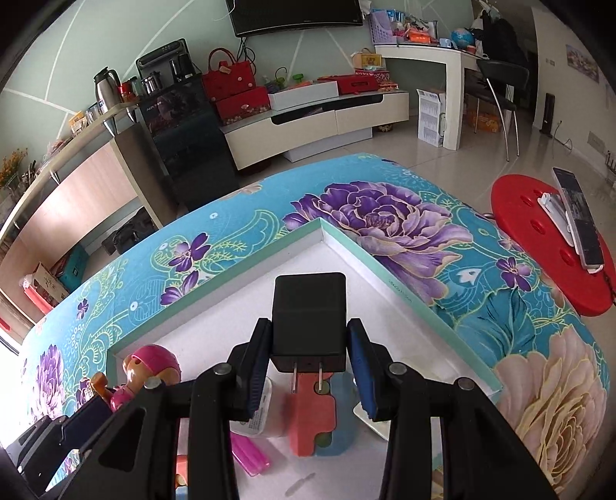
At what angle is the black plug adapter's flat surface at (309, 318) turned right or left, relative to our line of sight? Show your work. Normal (right, down, forward): (-0.09, -0.61, -0.79)
Result: left by 5°
